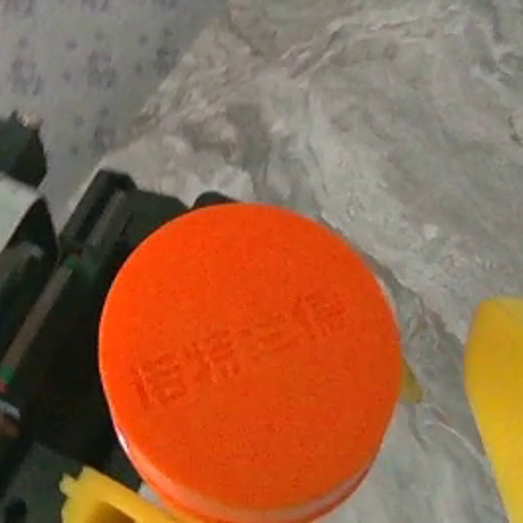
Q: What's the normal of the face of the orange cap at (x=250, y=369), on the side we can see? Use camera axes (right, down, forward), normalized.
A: (0.00, -0.45, -0.89)
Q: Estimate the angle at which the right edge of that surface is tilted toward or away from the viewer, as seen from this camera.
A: toward by 1 degree
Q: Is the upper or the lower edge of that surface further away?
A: upper
